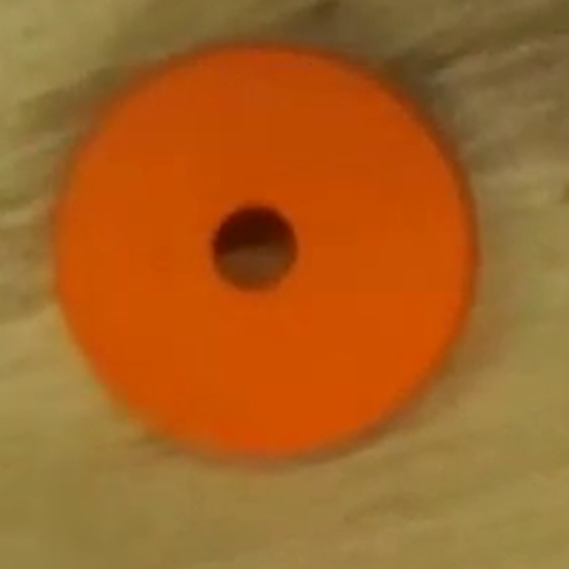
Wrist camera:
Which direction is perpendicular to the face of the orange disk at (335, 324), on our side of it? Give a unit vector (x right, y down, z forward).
x=0.01, y=0.13, z=-0.99
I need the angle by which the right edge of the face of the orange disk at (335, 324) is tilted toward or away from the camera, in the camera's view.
2° away.
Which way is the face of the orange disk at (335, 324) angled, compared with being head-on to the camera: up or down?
Down.
